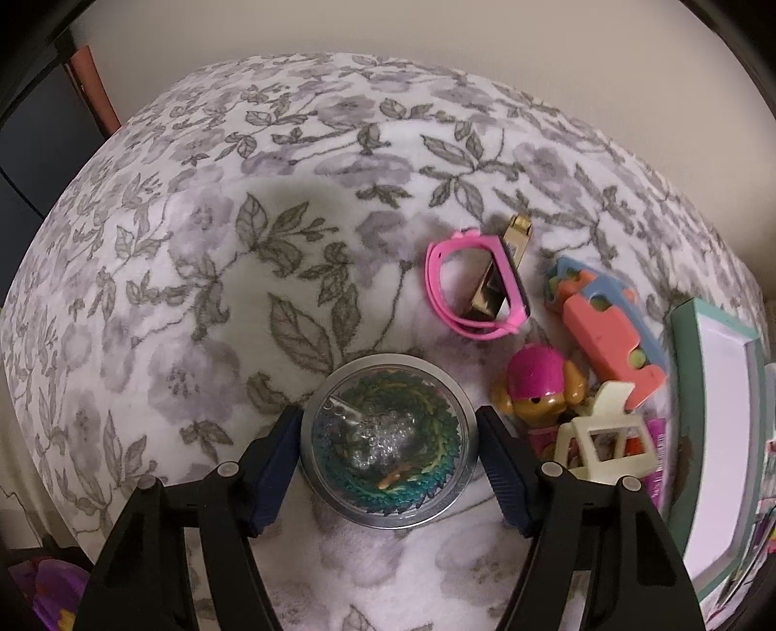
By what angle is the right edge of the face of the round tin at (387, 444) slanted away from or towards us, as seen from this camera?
Away by 7 degrees.

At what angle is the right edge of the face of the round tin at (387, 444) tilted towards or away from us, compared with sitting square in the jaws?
Away by 6 degrees.

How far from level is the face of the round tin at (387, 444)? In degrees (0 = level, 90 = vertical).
7 degrees.

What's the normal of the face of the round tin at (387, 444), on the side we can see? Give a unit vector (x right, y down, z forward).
(0.12, -0.42, -0.90)

